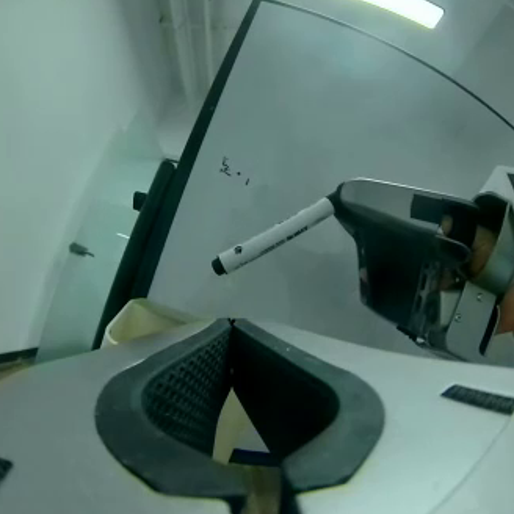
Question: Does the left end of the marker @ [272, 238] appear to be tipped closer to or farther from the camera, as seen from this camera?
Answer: closer

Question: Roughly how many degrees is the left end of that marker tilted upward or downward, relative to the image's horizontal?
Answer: 29 degrees down

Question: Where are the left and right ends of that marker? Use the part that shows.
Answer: [213, 269] and [331, 204]

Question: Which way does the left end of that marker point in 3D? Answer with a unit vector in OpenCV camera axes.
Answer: [-0.87, 0.48, -0.08]

